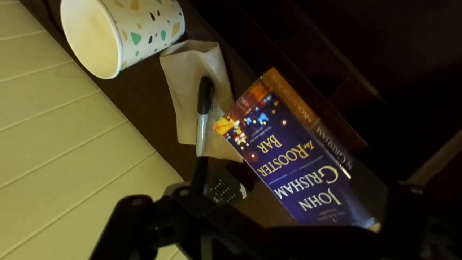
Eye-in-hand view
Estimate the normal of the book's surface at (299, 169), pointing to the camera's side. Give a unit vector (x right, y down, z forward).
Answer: x=-0.56, y=0.45, z=-0.69
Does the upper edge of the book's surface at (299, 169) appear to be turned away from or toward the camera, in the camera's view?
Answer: Toward the camera.
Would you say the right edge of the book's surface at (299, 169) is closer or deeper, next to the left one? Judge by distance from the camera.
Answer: Closer.
